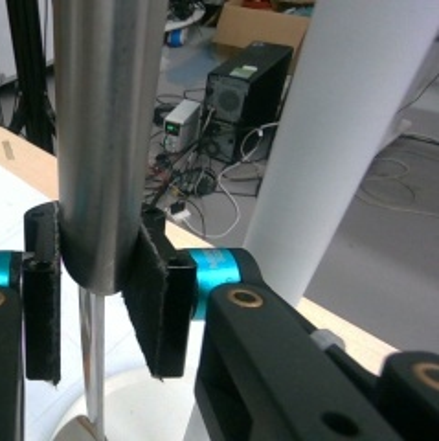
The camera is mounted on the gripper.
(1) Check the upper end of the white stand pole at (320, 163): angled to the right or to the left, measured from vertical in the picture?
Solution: right
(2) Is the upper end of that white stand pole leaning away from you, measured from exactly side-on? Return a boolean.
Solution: false
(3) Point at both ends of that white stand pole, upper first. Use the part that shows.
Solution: (390, 0) and (265, 293)
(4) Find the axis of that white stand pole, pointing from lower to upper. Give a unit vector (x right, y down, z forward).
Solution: x=0.19, y=-0.76, z=-0.62
